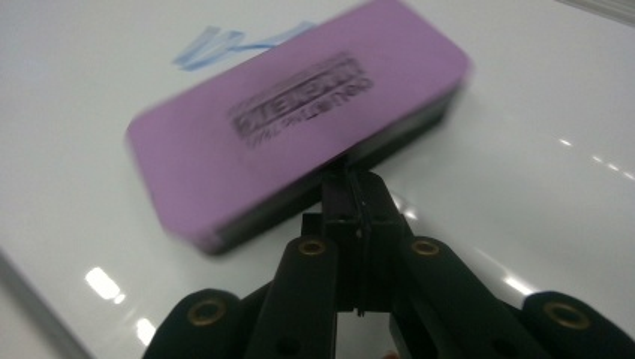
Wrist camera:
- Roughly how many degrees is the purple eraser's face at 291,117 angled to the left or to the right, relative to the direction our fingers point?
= To the left by 4°
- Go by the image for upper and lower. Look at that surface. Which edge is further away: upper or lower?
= The upper edge
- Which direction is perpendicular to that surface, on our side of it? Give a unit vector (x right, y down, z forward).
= [-0.05, -0.39, -0.92]
